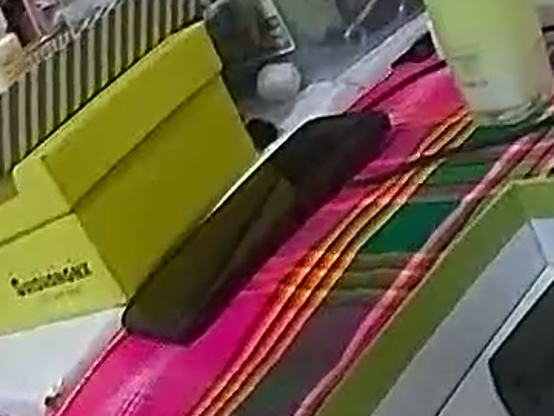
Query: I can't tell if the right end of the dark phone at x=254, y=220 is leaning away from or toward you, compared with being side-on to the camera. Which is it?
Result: away
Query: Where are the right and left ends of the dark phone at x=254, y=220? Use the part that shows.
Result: x=379, y=106 and x=137, y=342
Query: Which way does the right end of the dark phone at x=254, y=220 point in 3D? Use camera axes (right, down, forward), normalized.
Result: [0.71, -0.63, 0.31]
